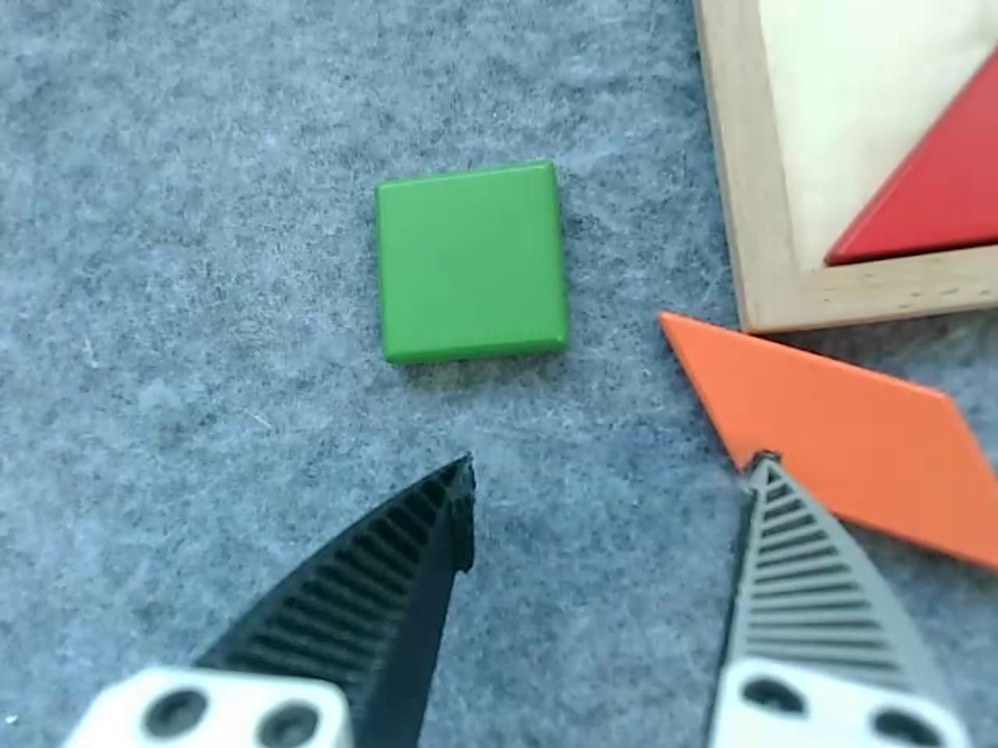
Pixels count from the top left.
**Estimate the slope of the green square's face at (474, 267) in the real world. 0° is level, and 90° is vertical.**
1°.

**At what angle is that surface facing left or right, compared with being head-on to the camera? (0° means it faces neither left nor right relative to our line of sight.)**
Left by 11°.

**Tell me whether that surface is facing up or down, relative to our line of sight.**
Up.

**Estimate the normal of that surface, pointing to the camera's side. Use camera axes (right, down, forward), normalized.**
[-0.16, -0.09, -0.98]

